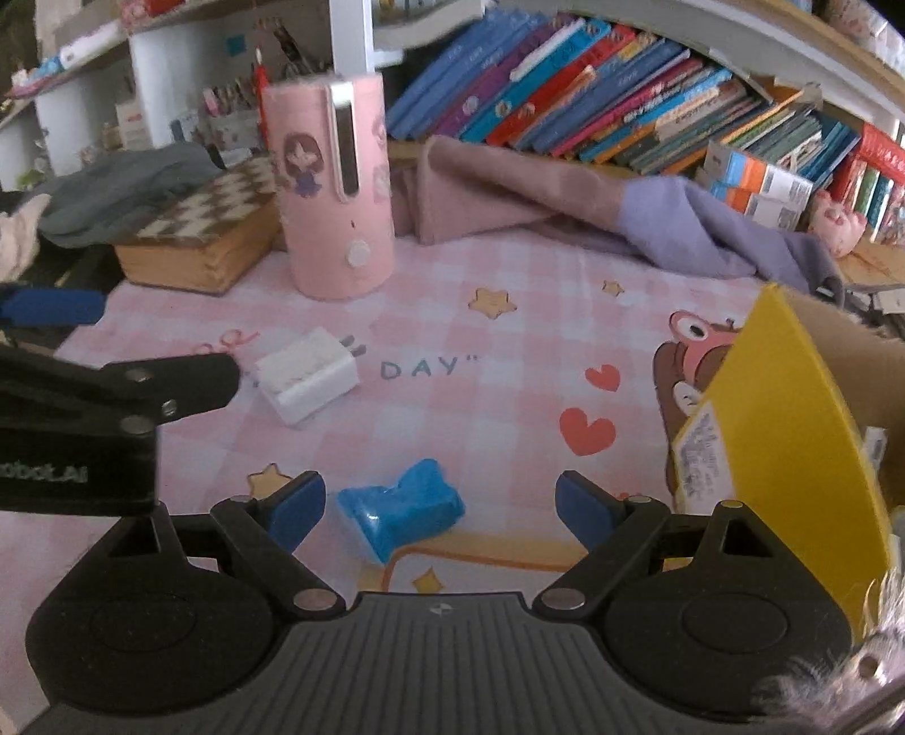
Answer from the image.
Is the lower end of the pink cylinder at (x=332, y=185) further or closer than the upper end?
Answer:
further
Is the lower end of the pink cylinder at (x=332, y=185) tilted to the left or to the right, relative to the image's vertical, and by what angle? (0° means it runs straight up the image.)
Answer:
7 degrees right
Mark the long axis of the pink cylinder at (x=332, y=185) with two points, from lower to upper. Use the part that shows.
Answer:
(x=348, y=297) and (x=321, y=75)
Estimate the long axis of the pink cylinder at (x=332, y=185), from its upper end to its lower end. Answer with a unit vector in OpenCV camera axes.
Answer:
(-0.03, 0.70, 0.72)
